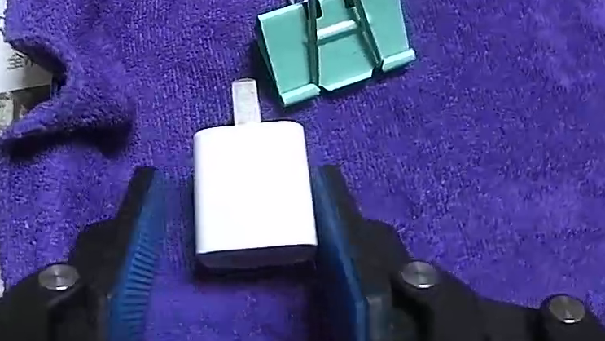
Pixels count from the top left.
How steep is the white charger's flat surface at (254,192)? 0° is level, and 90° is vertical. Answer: 5°.
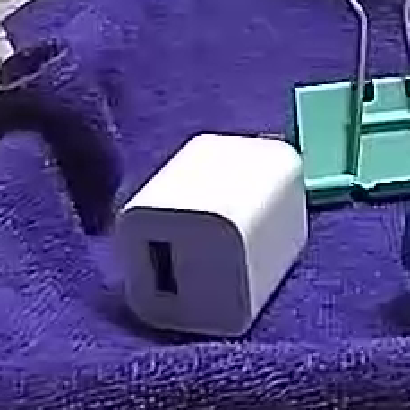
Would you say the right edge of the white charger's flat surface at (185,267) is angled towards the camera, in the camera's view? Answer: Yes.
